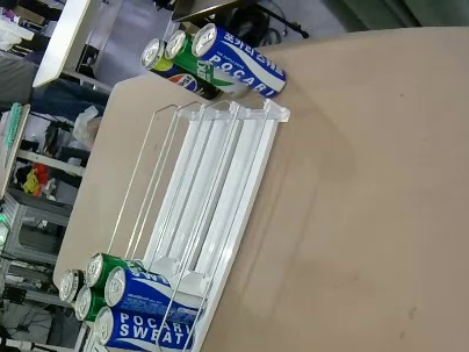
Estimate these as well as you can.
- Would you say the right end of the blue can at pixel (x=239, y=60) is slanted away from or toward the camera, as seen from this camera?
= Away from the camera.
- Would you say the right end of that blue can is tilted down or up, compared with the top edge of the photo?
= Down.
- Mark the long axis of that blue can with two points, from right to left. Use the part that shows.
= (x=282, y=88) and (x=196, y=35)
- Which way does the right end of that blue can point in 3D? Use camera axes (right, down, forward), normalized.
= (0.73, 0.34, 0.59)
